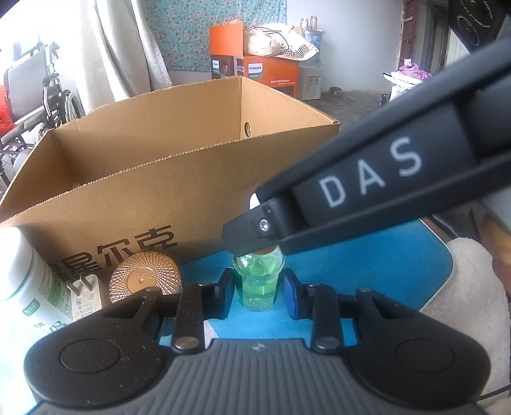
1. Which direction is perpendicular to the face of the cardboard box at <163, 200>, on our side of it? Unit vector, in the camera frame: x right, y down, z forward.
x=0.45, y=0.62, z=-0.65
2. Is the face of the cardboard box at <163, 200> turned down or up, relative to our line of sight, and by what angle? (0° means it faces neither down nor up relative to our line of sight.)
Down by 37 degrees.
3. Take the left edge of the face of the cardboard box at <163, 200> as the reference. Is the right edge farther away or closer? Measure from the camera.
Farther away.
